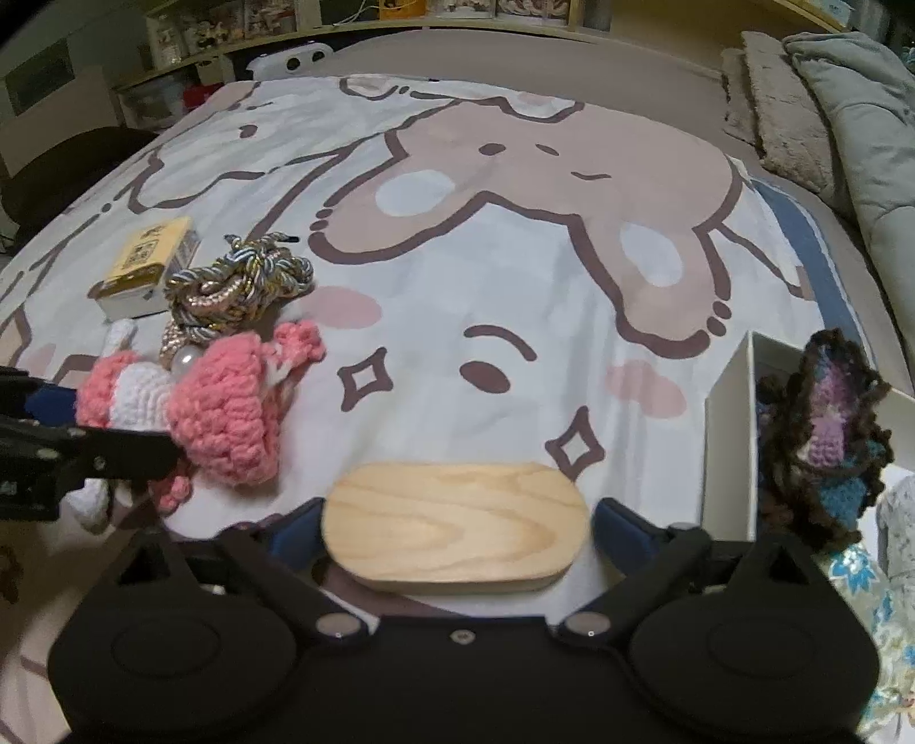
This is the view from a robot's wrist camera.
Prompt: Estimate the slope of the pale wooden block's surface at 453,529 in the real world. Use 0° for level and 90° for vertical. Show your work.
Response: Normal (right, down, forward): [0.03, -0.65, -0.76]
Up: [0.01, -0.57, -0.82]
Result: 5°.

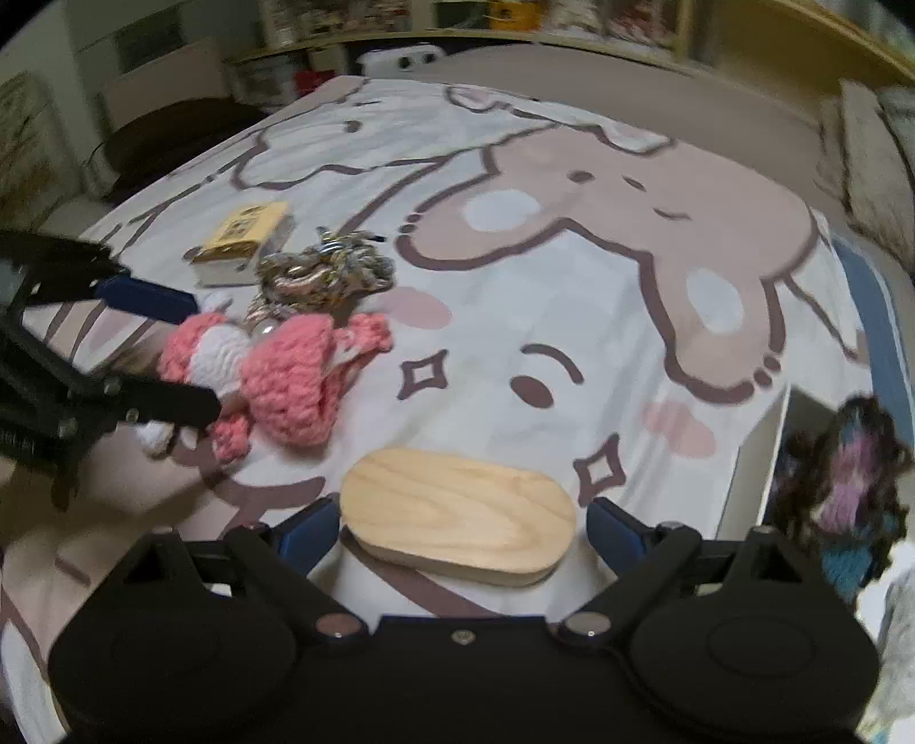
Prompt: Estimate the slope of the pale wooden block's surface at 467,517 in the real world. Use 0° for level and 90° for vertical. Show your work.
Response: Normal (right, down, forward): [-0.11, -0.57, -0.82]
Up: [-0.02, -0.60, -0.80]
Result: 5°.

